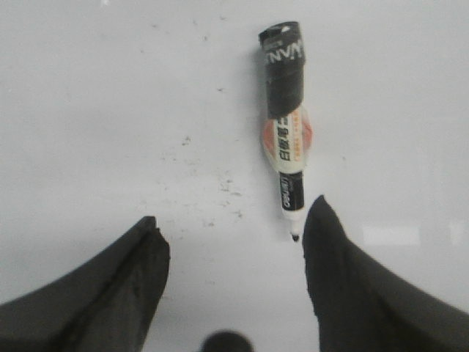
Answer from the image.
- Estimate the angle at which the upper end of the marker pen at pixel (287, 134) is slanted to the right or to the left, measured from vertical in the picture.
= Left by 4 degrees
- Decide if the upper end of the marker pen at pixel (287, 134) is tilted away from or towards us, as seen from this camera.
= Towards
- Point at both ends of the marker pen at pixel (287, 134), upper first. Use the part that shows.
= (280, 22) and (295, 240)
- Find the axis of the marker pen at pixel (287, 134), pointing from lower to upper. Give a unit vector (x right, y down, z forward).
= (-0.13, -0.84, -0.53)
